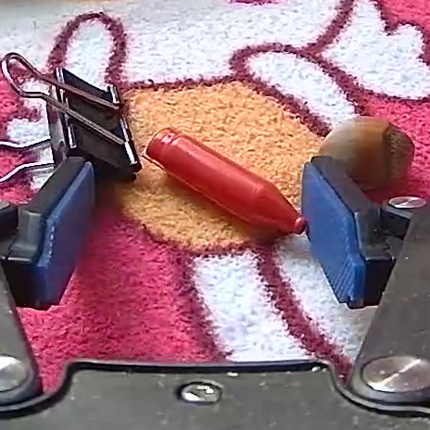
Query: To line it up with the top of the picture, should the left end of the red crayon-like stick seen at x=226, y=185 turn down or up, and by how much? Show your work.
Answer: Ends: left x=150, y=139; right x=302, y=230
Result: Turn it 31 degrees down
